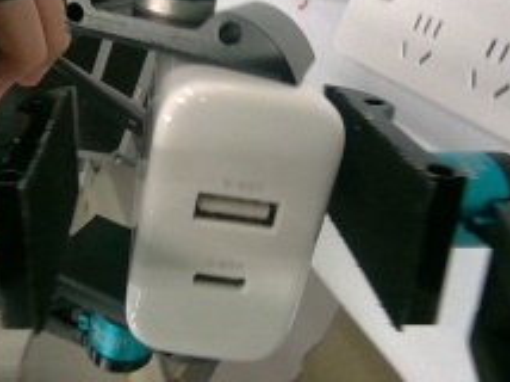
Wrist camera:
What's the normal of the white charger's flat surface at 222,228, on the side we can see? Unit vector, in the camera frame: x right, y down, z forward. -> (0.10, 0.47, -0.88)
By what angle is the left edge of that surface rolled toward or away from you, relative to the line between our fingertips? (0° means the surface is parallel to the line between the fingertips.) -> away by 5°
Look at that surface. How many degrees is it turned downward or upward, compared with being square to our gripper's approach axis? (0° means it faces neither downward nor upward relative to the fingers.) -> 0°
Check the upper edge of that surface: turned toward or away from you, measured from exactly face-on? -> toward
